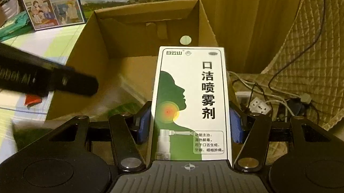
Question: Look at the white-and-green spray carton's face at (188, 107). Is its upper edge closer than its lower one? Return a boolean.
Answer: false

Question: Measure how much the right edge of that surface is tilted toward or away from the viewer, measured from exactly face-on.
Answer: toward the viewer by 1°

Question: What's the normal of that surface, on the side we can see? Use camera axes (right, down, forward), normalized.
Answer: (-0.08, -0.46, -0.89)

